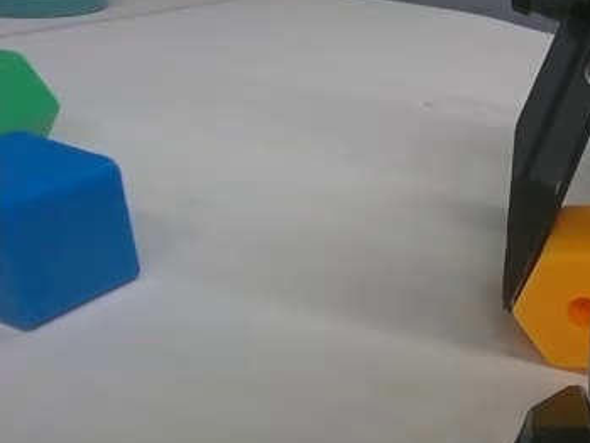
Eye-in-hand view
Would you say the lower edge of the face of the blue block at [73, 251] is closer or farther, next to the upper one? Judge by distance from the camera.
Farther.
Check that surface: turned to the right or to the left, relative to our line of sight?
To the right.
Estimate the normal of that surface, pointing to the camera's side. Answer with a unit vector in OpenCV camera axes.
[0.78, 0.24, -0.58]
